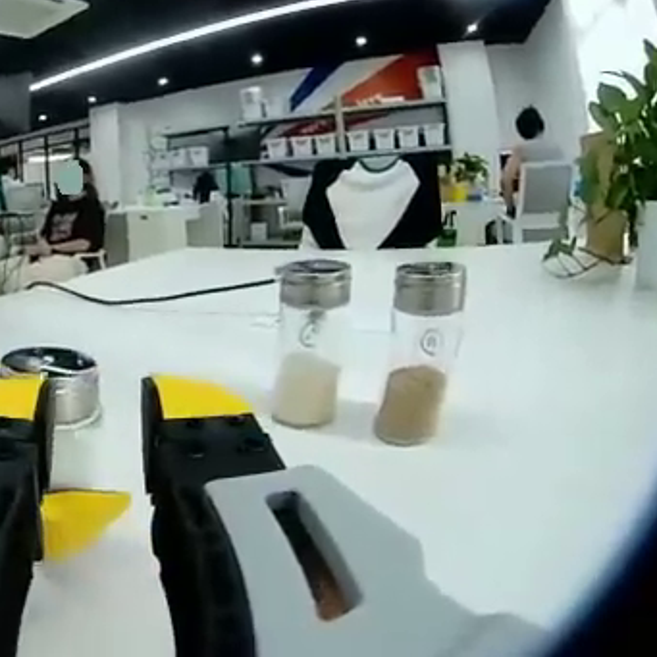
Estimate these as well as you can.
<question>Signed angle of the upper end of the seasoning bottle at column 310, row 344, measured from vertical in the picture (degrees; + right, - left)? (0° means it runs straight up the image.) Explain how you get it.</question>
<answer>Ends: upper column 310, row 260; lower column 303, row 426
Result: 2</answer>
